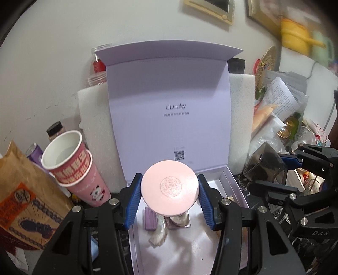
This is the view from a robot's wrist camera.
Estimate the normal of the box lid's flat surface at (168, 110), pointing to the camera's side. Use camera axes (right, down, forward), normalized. x=0.15, y=0.27, z=-0.95
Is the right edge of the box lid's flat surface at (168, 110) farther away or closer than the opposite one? Farther away.
